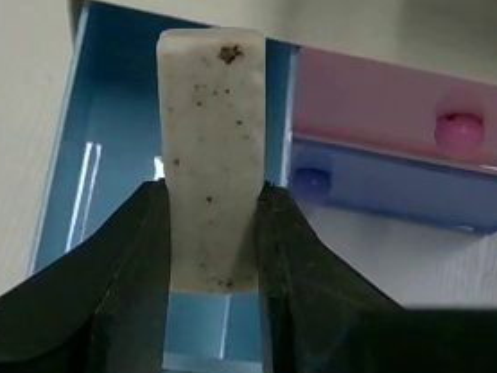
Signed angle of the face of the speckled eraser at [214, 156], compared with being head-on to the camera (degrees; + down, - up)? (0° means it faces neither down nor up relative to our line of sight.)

21

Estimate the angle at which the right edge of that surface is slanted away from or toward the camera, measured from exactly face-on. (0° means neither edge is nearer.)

0 degrees

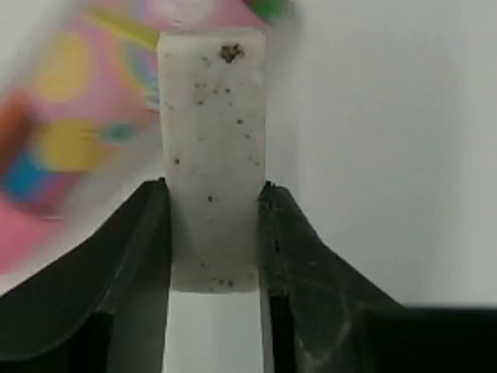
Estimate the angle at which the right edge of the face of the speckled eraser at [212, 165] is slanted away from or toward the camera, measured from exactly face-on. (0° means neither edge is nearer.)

Away from the camera by 2 degrees

